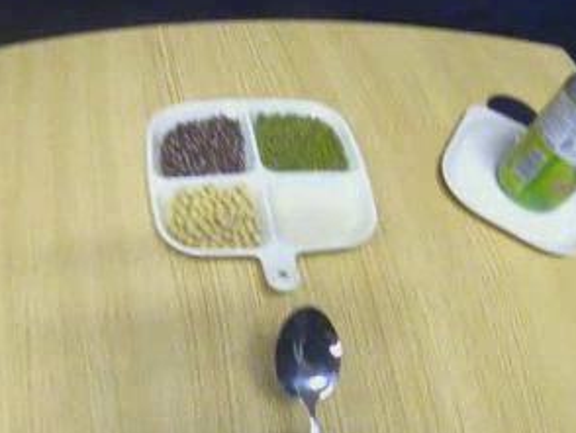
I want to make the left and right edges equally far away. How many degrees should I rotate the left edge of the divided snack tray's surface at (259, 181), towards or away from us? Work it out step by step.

Normal (right, down, forward): (0.13, -0.58, -0.80)
Result: Turn it 7 degrees away from us.

